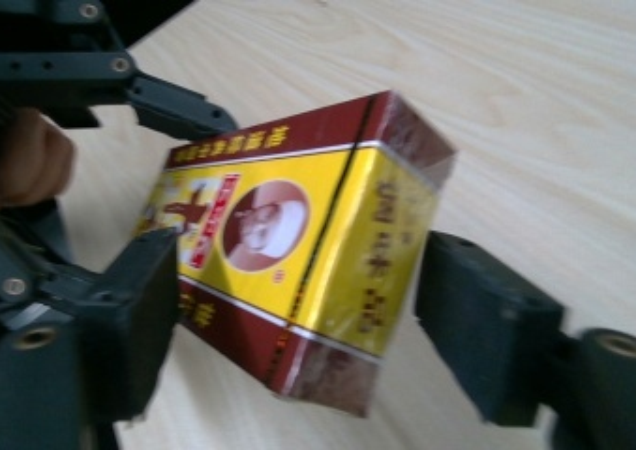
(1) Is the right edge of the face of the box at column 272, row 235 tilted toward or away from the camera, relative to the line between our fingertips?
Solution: Toward.
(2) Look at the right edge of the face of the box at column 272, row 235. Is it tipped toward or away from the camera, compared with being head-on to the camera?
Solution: Toward.
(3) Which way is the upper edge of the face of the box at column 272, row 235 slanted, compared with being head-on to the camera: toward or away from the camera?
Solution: Away.
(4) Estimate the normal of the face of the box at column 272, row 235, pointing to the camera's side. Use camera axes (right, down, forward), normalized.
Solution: [-0.67, -0.38, -0.64]
